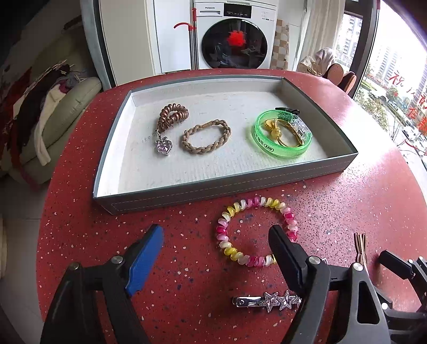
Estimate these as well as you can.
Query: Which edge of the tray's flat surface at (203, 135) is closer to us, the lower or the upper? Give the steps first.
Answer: Normal (right, down, forward): x=0.00, y=-0.60, z=-0.80
Result: lower
